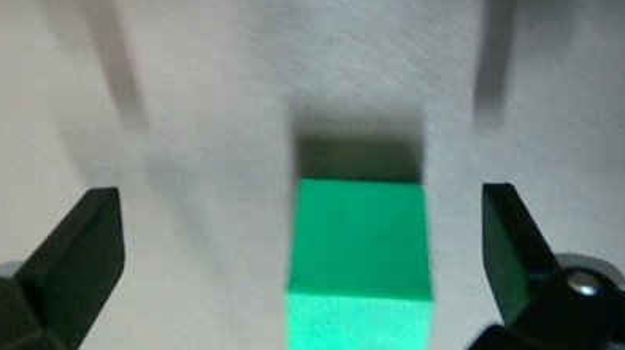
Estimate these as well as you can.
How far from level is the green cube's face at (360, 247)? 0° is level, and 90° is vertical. 85°
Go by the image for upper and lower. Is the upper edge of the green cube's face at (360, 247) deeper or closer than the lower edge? deeper
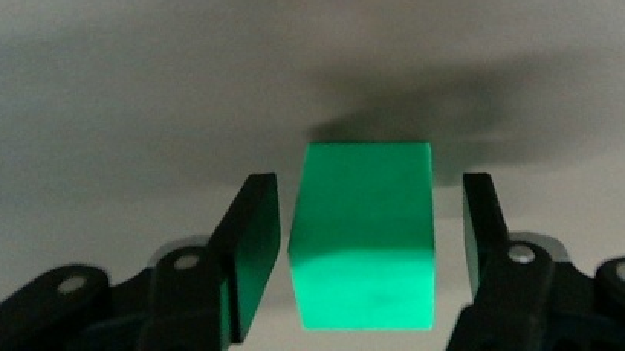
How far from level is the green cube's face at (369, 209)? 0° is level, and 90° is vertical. 90°
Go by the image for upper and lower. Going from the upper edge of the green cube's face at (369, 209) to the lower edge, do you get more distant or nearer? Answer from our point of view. nearer
